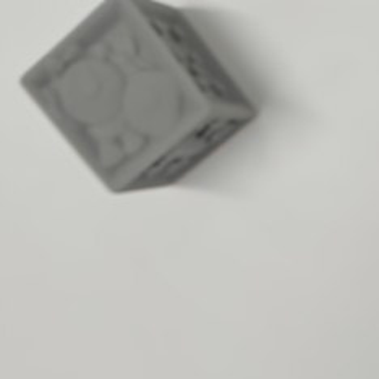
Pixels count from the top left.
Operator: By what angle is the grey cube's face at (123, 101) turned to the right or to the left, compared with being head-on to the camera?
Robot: 26° left
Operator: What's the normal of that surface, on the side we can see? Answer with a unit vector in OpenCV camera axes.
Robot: x=-0.38, y=0.06, z=-0.92
